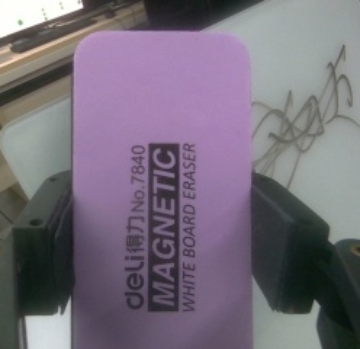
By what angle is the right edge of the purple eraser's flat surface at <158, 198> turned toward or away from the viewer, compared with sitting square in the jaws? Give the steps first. Normal (right, down, forward): x=0.19, y=0.04, z=-0.98
Line between the fingertips: x=0.99, y=0.00, z=0.17
Result: away by 1°
